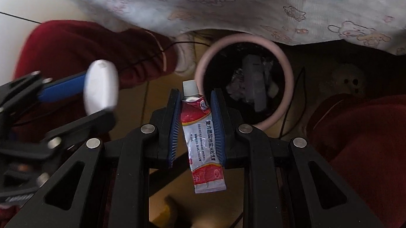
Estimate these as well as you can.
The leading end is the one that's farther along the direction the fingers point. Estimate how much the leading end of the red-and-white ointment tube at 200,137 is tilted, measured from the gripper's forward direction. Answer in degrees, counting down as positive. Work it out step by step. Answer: Ends: upper 190,80; lower 211,192
Axis, lower to upper (right, down, forward): (-0.19, -0.93, 0.31)
Fingers: (-0.05, -0.59, 0.80)
Result: -35
